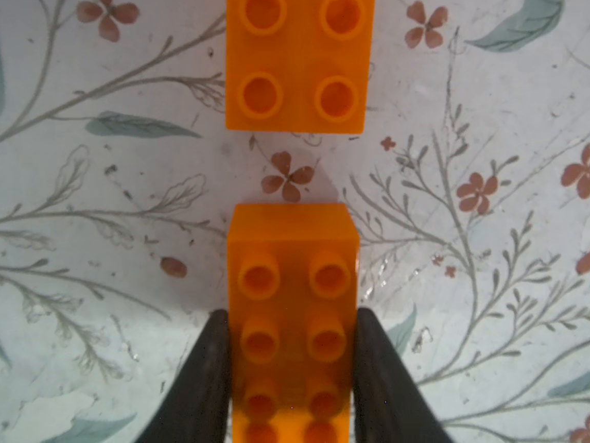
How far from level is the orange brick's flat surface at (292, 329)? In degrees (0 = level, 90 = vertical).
3 deg
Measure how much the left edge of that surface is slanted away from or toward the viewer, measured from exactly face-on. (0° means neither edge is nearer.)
Toward by 2 deg
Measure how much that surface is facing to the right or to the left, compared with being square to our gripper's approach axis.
Right by 2 deg
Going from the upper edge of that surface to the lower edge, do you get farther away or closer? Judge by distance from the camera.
Farther away
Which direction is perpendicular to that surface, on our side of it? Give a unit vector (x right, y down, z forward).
x=0.03, y=0.39, z=-0.92
